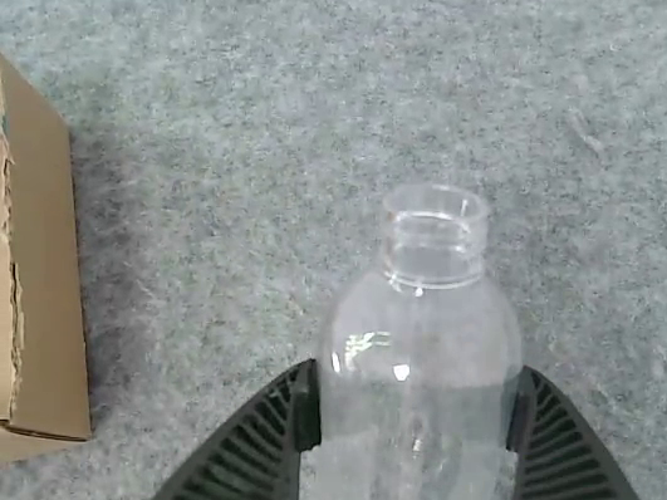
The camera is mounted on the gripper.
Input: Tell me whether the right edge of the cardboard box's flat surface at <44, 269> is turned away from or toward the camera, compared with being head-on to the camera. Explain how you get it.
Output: Normal (right, down, forward): (0.97, -0.23, 0.03)
Result: away from the camera
